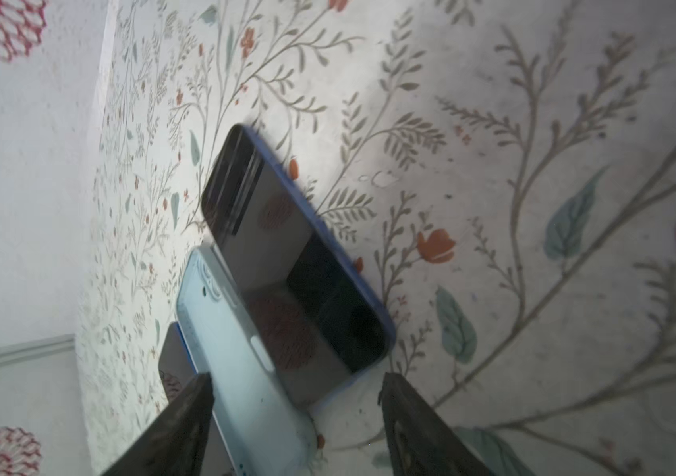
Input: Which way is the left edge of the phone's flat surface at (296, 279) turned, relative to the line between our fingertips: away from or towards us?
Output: Away
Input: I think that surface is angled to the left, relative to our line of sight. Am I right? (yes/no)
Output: Yes
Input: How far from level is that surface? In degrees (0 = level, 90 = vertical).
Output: 1 degree
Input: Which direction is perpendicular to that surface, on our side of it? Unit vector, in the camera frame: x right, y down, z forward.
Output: (-0.56, 0.01, -0.83)
